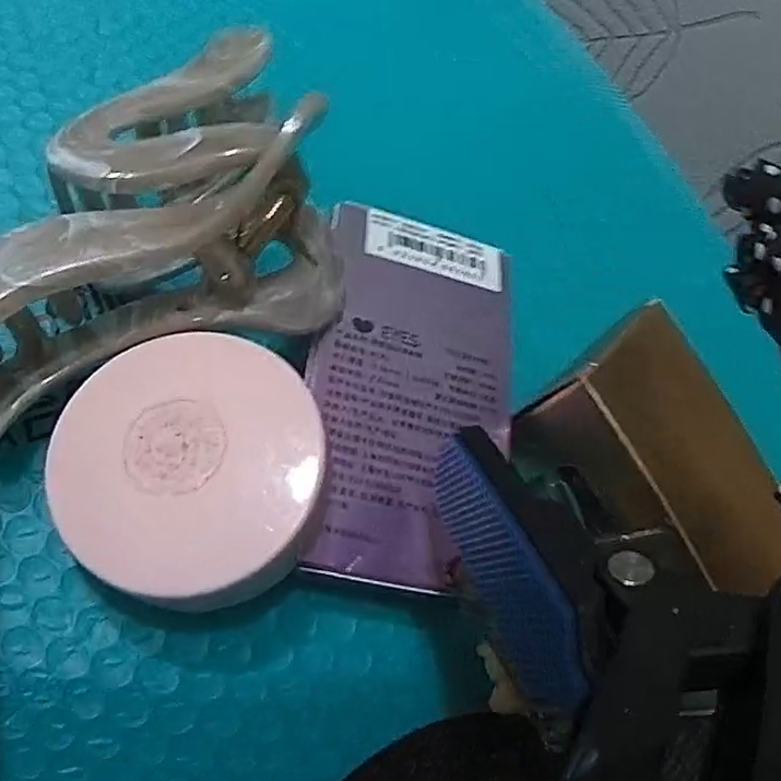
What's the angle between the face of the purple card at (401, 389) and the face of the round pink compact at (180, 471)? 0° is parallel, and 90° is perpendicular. 22 degrees.
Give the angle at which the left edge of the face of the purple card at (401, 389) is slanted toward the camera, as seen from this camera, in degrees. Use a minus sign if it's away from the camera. 27
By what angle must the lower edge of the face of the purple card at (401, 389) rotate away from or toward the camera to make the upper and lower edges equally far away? Turn it away from the camera by 24 degrees.
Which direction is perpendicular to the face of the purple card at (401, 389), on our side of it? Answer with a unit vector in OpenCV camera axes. (0.41, -0.37, -0.84)
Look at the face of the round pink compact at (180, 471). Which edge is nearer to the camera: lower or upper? The lower edge.
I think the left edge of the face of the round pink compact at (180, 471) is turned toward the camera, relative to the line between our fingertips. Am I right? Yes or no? No.
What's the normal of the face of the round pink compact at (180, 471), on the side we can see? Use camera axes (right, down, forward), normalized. (0.04, -0.36, -0.93)
